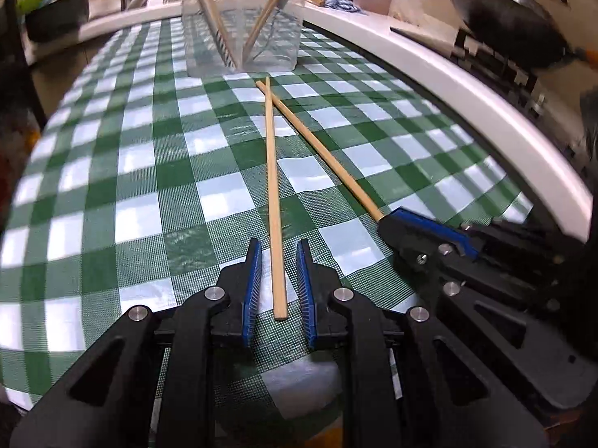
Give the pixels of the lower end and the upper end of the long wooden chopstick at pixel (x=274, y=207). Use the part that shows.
(x=281, y=320) and (x=268, y=94)
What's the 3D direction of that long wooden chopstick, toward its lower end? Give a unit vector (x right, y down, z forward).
(0.11, 0.83, -0.54)
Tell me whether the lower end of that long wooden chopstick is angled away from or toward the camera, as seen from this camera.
toward
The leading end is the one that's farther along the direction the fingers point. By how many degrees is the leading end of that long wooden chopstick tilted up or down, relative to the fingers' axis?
up by 32 degrees
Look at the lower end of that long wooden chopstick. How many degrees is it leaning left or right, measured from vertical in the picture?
right by 3 degrees
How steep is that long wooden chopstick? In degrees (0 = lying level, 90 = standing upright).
0 degrees
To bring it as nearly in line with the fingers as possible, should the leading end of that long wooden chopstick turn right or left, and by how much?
turn it right by 4 degrees
